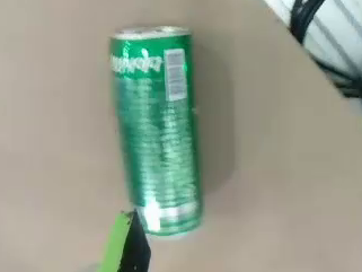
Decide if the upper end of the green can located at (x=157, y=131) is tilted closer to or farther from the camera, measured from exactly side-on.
closer to the camera
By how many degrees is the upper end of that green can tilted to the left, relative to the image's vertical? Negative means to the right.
6
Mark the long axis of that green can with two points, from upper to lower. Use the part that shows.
(x=148, y=27) and (x=171, y=234)
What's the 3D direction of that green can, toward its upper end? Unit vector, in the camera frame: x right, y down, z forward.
(-0.09, -0.95, -0.30)
